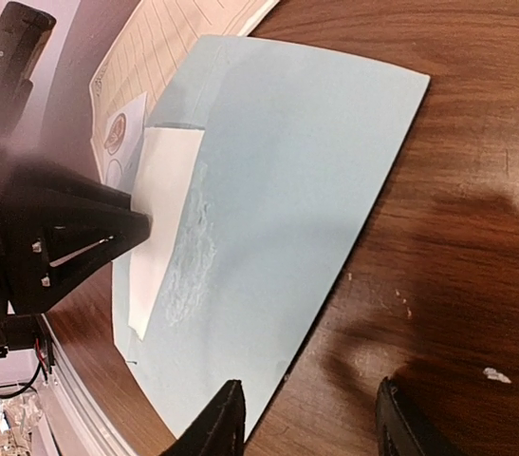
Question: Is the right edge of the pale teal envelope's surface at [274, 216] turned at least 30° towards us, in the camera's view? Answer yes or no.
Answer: Yes.

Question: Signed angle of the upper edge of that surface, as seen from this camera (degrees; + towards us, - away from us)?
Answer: -5

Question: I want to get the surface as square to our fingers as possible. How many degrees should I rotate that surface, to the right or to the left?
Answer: Turn it 35° right.

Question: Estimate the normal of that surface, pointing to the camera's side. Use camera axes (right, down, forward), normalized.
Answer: (-0.66, -0.04, -0.75)

